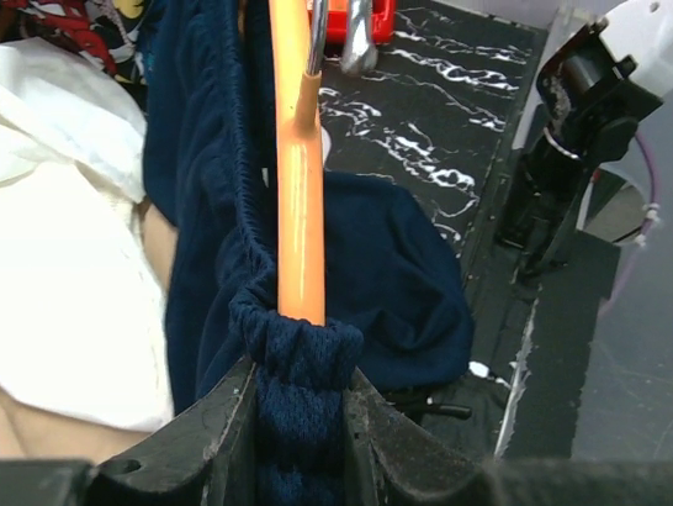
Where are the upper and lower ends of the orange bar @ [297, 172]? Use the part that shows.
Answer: [287, 0] and [305, 324]
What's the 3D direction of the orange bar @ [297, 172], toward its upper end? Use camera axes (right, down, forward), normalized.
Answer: [-0.07, -0.93, 0.36]
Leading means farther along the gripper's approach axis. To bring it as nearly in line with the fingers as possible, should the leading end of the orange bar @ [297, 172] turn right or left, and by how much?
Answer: Turn it 4 degrees right.
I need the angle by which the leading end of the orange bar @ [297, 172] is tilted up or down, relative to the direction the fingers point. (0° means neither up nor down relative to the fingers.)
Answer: 24 degrees up.
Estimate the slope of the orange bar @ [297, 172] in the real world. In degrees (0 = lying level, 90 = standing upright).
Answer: 11 degrees.
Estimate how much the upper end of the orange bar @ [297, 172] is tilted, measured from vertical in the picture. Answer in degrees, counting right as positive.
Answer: -3
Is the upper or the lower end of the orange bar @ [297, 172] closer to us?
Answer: Lower.
